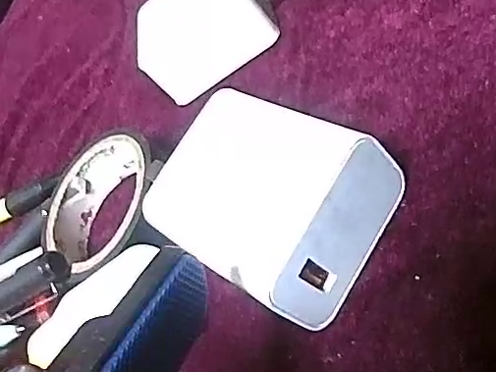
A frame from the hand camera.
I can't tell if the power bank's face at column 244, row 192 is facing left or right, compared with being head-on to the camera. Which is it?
left
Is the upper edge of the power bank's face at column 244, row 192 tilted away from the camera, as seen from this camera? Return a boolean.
true
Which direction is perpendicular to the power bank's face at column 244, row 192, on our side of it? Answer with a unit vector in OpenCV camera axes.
(-0.60, -0.42, -0.68)
